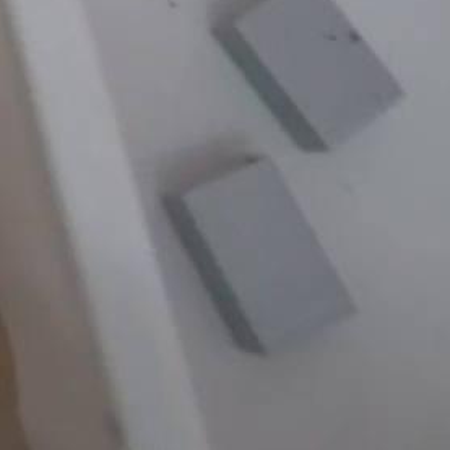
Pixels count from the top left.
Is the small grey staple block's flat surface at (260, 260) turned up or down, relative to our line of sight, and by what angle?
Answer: 5° down
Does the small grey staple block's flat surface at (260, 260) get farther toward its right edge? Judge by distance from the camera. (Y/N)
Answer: Y
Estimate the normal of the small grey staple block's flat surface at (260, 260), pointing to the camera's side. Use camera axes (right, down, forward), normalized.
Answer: x=0.49, y=0.05, z=-0.87
